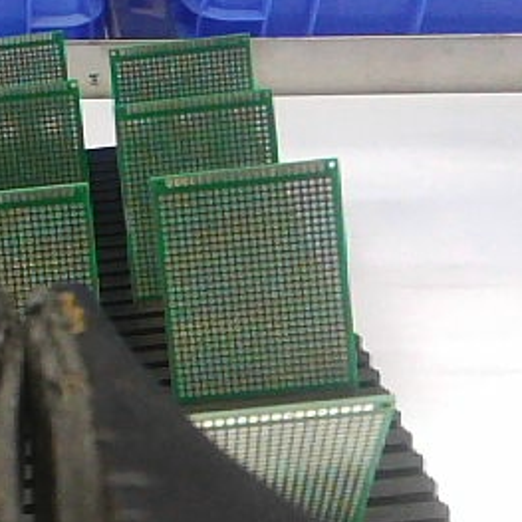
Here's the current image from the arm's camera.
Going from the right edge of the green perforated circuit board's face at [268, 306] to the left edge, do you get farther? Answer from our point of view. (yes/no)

no

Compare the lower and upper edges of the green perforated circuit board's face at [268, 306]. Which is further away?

lower

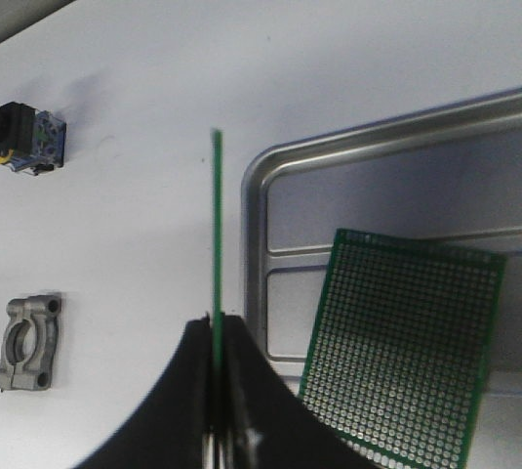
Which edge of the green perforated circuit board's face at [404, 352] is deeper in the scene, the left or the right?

left

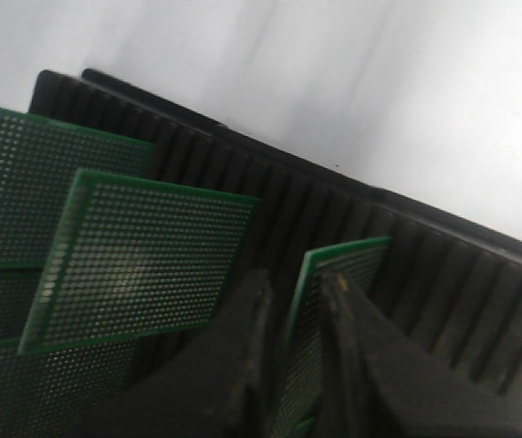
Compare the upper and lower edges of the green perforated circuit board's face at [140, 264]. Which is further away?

lower

